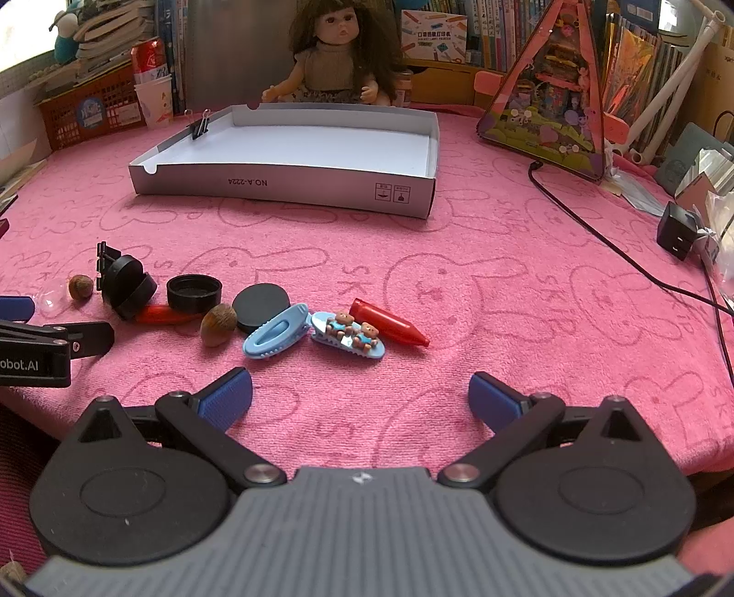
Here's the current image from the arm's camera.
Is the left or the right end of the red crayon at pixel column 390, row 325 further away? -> The left end
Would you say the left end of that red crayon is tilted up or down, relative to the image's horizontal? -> Up
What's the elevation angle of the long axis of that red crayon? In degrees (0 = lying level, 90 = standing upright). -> 5 deg
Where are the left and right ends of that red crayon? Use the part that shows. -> column 352, row 304 and column 428, row 345
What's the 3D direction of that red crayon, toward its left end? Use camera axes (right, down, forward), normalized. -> (-0.86, -0.44, 0.27)
